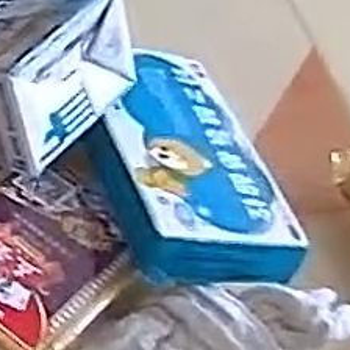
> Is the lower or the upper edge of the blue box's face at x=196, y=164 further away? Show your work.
Normal (right, down, forward): x=0.38, y=-0.75, z=-0.54
Result: The upper edge
